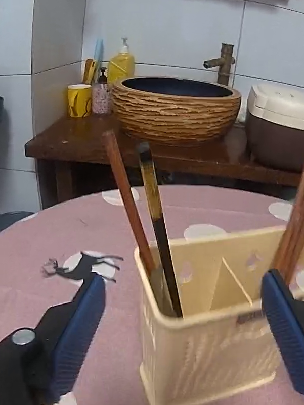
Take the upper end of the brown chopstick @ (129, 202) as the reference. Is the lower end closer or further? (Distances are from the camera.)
further

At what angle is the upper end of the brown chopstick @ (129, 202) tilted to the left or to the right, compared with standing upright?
to the left by 19°

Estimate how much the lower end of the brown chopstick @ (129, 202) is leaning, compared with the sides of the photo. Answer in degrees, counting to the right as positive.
18

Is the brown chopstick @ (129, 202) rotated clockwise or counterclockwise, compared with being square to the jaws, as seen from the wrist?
counterclockwise

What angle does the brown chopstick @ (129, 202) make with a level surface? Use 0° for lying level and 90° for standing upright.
67°

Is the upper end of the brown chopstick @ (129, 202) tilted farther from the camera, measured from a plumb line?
yes

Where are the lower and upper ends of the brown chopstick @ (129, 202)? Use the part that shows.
(152, 274) and (107, 130)

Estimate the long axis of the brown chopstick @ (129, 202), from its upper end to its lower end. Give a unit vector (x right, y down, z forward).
(0.27, 0.92, 0.30)

